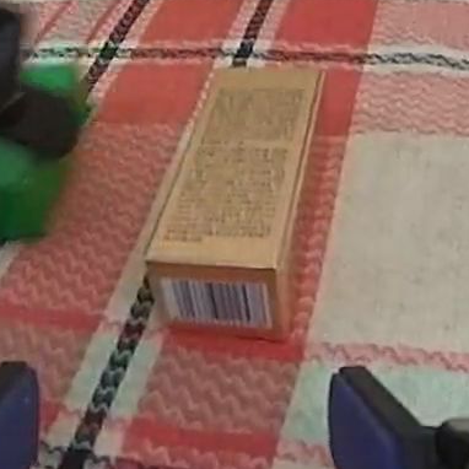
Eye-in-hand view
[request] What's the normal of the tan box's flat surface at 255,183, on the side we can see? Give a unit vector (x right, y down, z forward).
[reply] x=-0.09, y=-0.76, z=-0.64
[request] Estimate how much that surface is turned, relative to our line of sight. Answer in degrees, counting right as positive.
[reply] -8
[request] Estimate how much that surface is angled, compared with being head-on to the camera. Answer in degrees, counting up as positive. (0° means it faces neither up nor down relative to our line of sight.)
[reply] 53
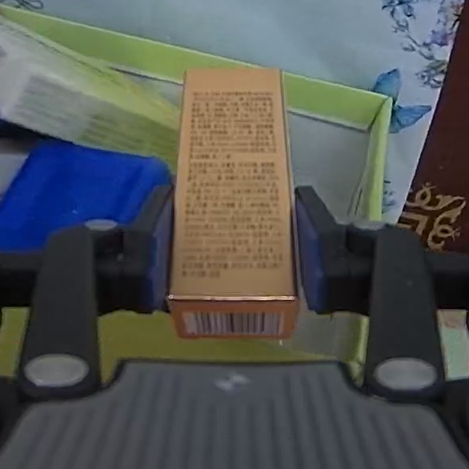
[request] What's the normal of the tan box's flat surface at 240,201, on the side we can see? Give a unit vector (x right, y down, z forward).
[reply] x=-0.04, y=-0.51, z=-0.86
